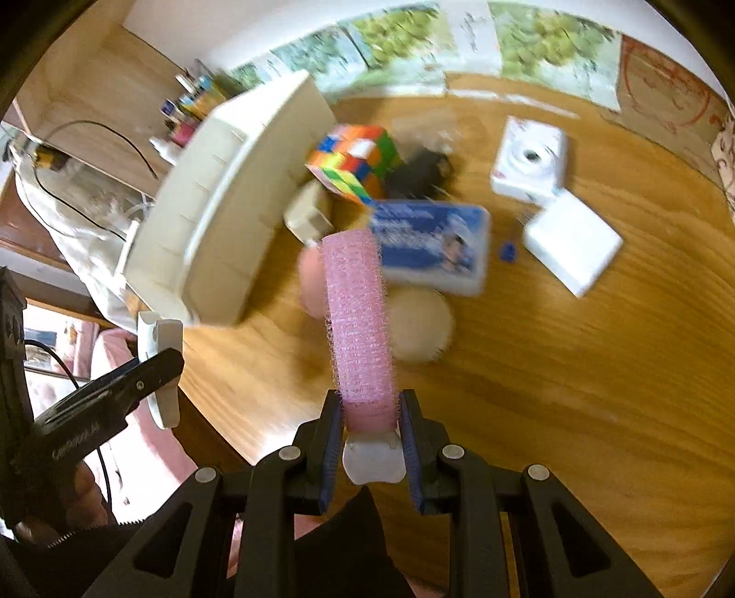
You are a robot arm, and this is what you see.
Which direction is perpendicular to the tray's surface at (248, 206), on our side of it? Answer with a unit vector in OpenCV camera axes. x=0.87, y=0.27, z=-0.42
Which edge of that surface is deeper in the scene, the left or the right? right
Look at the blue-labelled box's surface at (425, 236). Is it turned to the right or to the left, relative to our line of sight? left
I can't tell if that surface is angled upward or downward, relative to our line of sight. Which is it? up
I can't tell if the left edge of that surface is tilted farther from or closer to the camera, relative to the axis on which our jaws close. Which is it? farther
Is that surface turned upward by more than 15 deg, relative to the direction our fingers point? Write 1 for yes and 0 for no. 1
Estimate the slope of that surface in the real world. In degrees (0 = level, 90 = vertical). 1 deg
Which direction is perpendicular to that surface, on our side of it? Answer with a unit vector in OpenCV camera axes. x=-0.40, y=-0.26, z=-0.88
